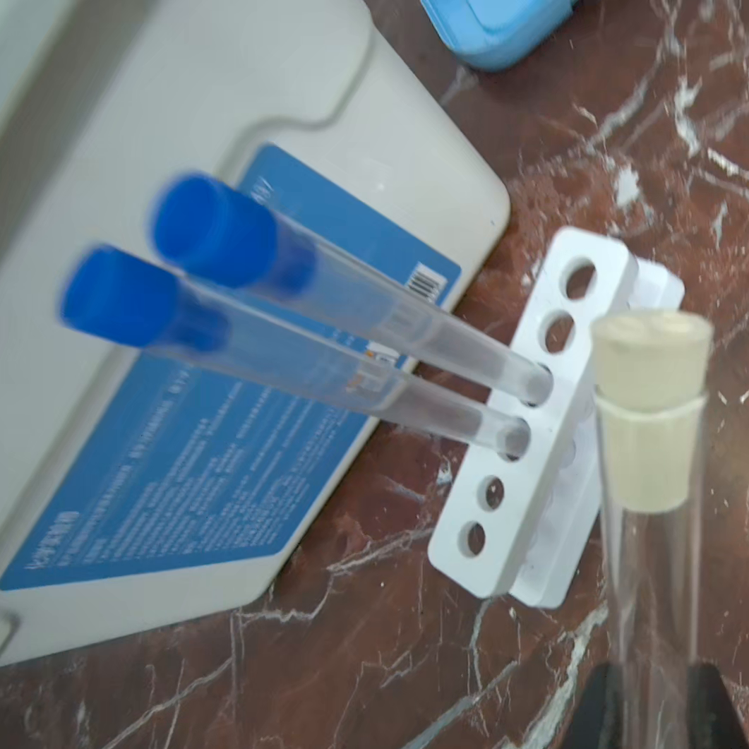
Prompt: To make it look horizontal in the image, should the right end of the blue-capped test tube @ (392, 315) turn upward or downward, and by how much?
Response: Turn it 26° upward.

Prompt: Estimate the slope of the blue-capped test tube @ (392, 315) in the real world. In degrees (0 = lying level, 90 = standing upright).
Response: 84°.

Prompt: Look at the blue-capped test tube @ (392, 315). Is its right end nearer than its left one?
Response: No.

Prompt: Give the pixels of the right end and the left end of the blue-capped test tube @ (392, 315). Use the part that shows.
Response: (550, 391) and (158, 203)

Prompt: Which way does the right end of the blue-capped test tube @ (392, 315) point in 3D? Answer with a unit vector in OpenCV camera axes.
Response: x=0.68, y=0.21, z=0.71

